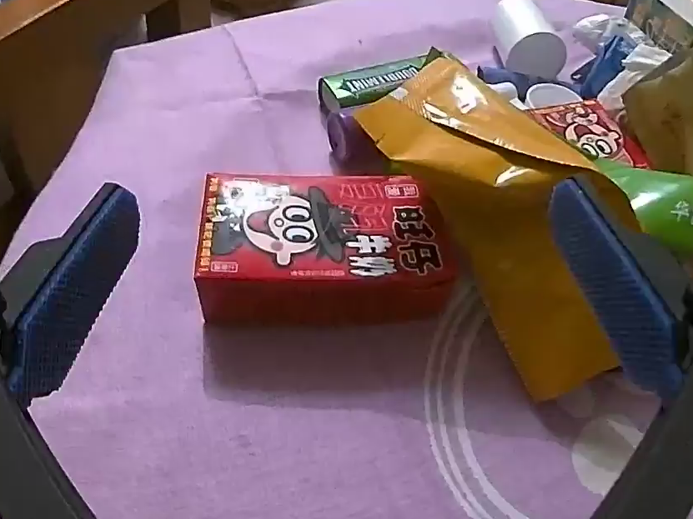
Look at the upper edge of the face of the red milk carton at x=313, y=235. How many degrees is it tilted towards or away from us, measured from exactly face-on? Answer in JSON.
{"direction": "away", "degrees": 34}
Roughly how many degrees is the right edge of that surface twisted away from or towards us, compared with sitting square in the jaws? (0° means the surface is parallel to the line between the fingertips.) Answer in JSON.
{"direction": "away", "degrees": 4}
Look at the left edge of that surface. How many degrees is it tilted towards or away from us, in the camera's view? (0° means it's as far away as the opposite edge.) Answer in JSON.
{"direction": "towards", "degrees": 3}
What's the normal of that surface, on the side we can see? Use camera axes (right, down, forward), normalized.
[0.09, -0.51, -0.85]
